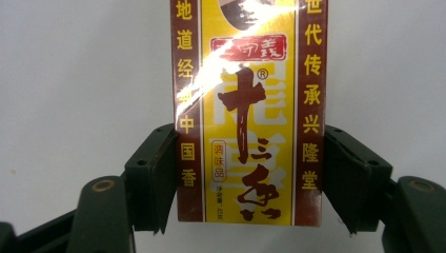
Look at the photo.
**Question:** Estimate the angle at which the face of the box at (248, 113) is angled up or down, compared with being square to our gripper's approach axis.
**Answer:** Up by 10°

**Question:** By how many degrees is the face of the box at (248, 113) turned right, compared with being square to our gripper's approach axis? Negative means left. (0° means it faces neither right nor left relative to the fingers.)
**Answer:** -8

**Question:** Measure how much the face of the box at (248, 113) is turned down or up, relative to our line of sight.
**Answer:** Down by 4°

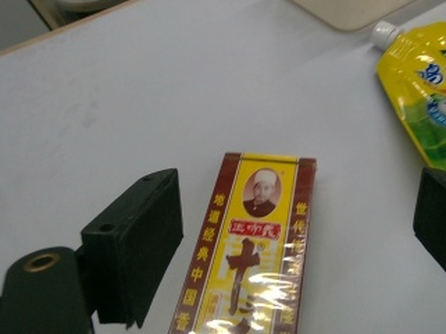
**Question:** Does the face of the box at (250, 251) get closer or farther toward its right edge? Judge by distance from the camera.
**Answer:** Closer

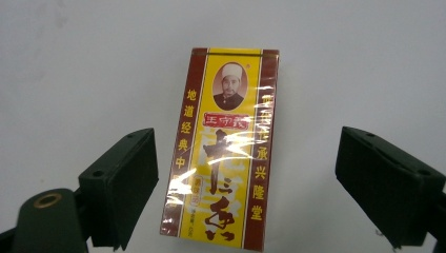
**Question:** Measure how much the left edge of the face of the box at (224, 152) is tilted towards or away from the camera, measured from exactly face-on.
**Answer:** Away from the camera by 7°

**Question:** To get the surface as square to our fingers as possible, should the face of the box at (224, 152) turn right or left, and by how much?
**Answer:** Turn it right by 9°

